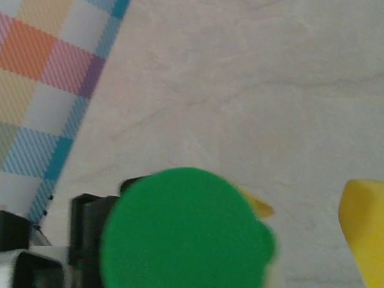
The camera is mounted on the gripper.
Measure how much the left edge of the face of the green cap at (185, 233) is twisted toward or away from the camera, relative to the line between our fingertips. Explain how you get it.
Normal (right, down, forward): [0.00, -0.31, -0.95]
Line between the fingertips: [1.00, -0.02, 0.09]
Result: 5° away.
